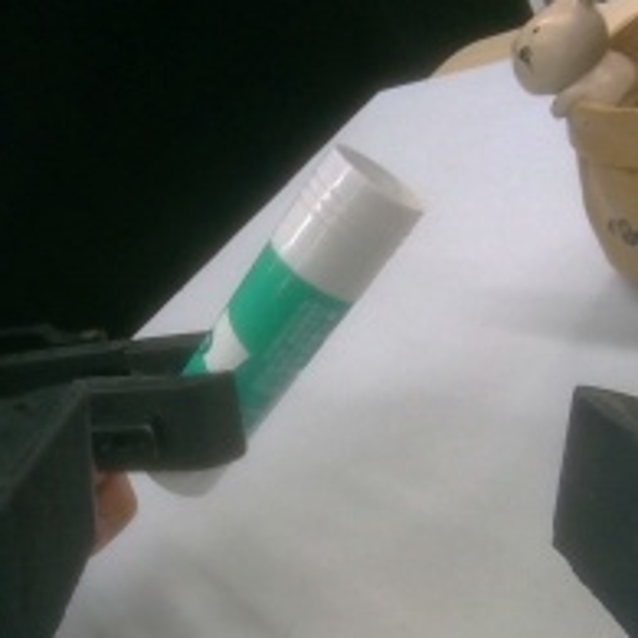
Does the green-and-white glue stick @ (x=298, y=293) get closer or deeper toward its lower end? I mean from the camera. Deeper
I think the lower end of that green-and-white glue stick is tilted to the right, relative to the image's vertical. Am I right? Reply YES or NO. NO
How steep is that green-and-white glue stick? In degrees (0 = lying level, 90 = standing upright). 22°
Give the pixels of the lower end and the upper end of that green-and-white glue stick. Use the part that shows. (x=215, y=410) and (x=385, y=171)
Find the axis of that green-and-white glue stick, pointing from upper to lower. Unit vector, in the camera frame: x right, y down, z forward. x=-0.57, y=0.78, z=0.27
